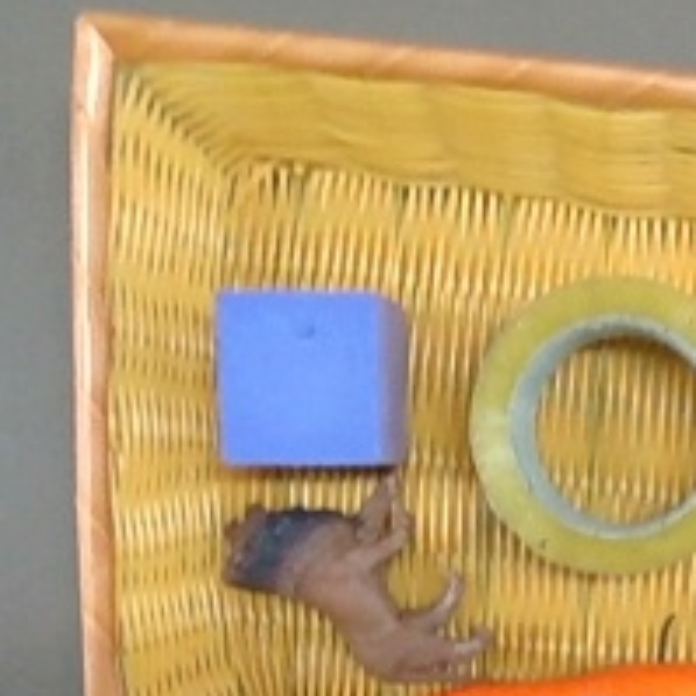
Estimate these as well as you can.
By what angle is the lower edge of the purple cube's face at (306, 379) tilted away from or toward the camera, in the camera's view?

toward the camera by 5 degrees

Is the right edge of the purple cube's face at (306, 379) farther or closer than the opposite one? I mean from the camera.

closer

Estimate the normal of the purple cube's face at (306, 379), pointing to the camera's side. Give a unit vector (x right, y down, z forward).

(-0.16, -0.11, -0.98)

